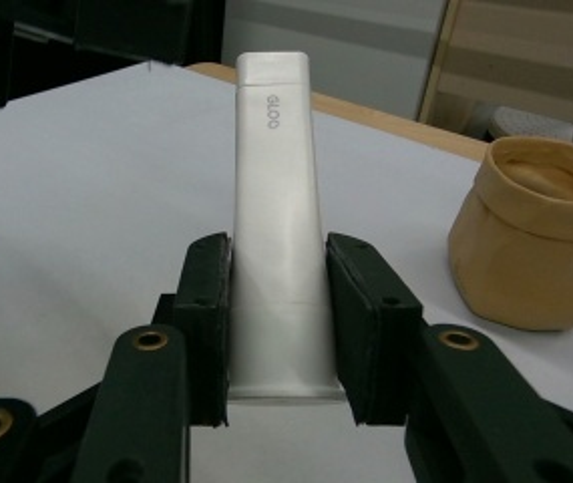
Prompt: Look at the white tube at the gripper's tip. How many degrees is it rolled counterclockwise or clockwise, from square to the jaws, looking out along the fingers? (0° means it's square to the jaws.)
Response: Counterclockwise by 1 degree.

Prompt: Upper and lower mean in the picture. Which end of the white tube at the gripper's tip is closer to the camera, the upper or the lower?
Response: Lower.

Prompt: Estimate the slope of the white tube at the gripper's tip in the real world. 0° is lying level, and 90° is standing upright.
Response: 29 degrees.

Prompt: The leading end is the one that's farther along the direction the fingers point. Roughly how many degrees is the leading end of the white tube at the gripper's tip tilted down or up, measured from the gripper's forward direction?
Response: Up by 49 degrees.

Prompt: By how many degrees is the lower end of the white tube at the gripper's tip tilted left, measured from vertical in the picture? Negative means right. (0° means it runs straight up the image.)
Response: -3

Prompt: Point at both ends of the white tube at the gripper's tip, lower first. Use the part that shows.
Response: (284, 401) and (268, 53)

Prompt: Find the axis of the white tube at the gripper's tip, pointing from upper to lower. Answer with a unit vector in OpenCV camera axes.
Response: x=0.05, y=0.92, z=-0.38

